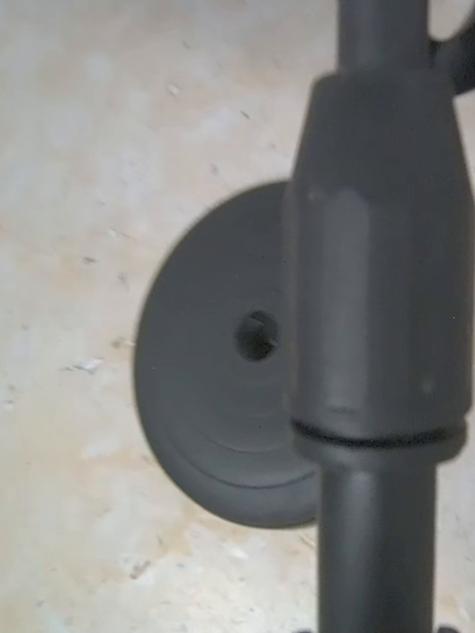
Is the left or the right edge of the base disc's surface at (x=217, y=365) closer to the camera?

Right

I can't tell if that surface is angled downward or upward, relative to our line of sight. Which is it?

Up

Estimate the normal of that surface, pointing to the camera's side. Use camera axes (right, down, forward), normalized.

[-0.51, -0.23, -0.83]

